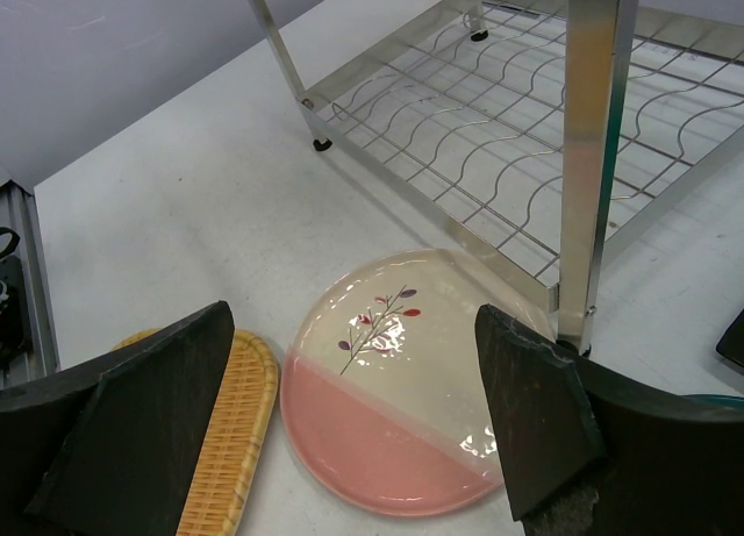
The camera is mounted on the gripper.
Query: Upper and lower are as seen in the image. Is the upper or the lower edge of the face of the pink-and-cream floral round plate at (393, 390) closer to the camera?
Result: The lower edge.
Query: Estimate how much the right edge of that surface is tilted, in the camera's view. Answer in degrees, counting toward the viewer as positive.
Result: 15
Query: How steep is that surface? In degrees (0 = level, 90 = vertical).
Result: 2 deg.
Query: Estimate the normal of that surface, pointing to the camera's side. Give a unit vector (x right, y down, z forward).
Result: (-0.27, -0.58, -0.77)
